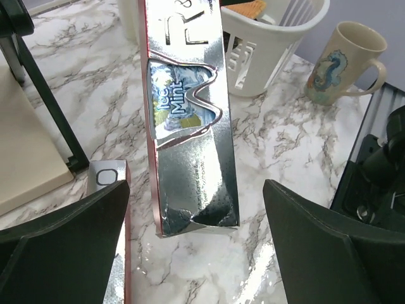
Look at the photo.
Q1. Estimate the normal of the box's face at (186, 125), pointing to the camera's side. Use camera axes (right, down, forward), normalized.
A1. x=0.13, y=-0.14, z=-0.98

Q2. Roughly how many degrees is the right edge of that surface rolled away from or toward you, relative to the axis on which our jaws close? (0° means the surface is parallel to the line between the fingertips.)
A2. 8 degrees away

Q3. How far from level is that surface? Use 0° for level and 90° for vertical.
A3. 26 degrees

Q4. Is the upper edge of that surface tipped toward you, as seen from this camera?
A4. No

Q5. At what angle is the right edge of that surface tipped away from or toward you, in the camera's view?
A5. 4 degrees away

